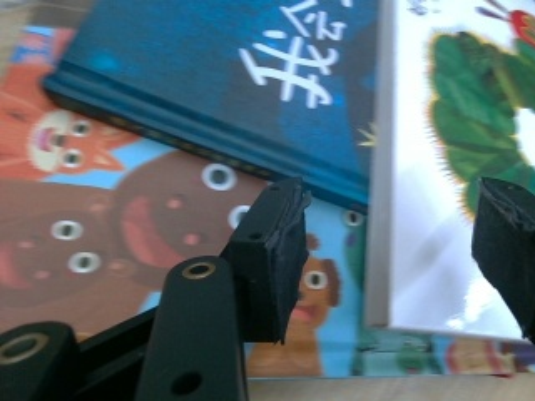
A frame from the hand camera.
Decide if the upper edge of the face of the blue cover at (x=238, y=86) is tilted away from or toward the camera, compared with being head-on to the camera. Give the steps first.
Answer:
Normal (right, down, forward): (0.19, -0.30, -0.94)
Result: away
